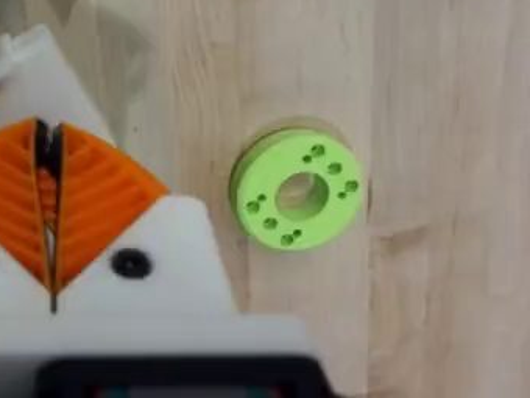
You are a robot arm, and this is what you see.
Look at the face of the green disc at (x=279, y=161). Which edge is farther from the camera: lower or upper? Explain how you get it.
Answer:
Normal (right, down, forward): [0.36, 0.43, -0.83]
Result: Lower.
